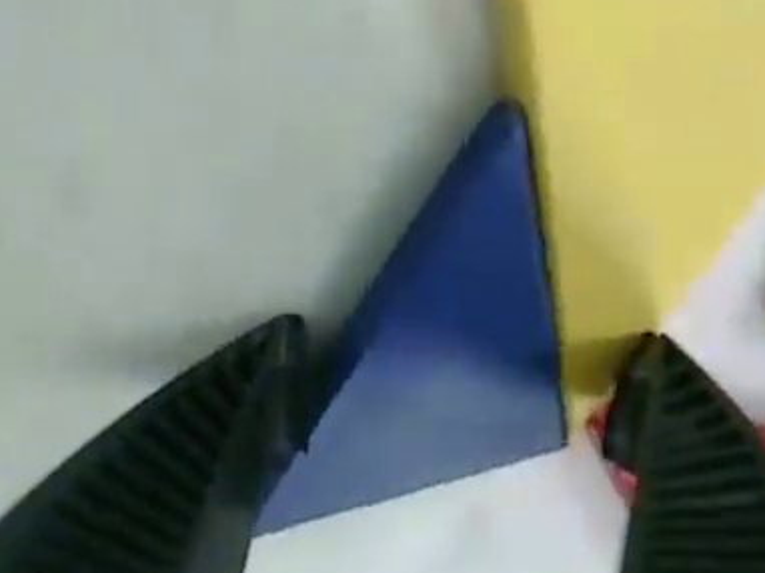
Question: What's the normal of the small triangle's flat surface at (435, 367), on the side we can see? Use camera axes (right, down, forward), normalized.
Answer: (0.24, 0.46, -0.85)

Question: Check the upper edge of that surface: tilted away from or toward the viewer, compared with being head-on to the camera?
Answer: toward the viewer

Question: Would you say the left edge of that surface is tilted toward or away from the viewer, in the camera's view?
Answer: toward the viewer

